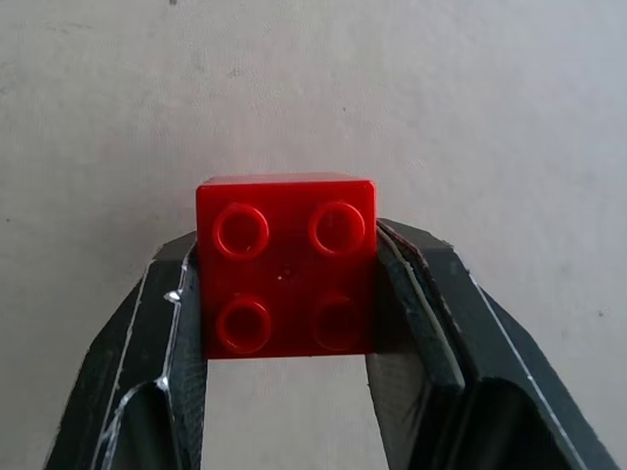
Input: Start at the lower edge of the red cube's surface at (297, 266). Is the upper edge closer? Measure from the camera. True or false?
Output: True.
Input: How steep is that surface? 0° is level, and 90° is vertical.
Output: 9 degrees.
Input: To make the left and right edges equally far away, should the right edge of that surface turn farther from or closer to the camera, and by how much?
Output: Turn it 5 degrees closer to the camera.
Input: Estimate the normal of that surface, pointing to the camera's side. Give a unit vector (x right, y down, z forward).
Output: x=0.12, y=0.15, z=-0.98
